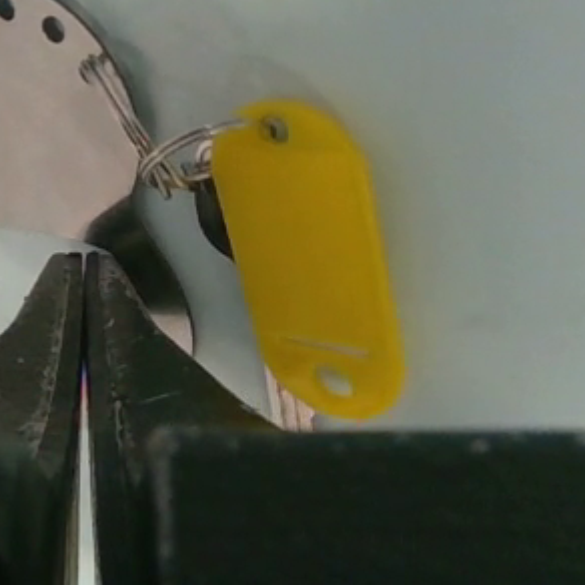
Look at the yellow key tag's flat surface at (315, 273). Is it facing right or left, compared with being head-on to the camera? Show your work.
Normal (right, down, forward): [-0.48, 0.51, -0.72]
Result: left
